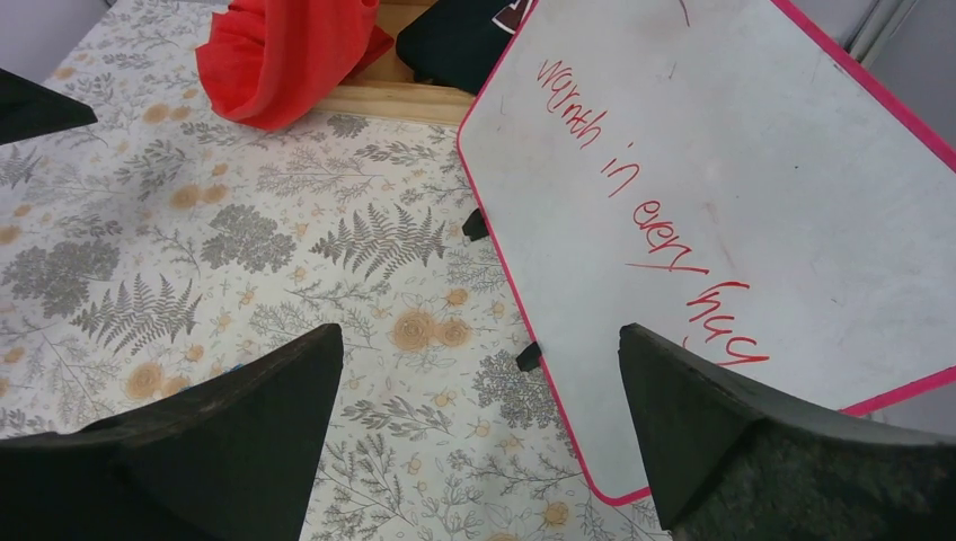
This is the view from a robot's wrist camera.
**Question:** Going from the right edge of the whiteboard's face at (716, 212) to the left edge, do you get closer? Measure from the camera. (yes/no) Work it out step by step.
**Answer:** Normal (right, down, forward): [-0.83, -0.04, -0.55]
Result: no

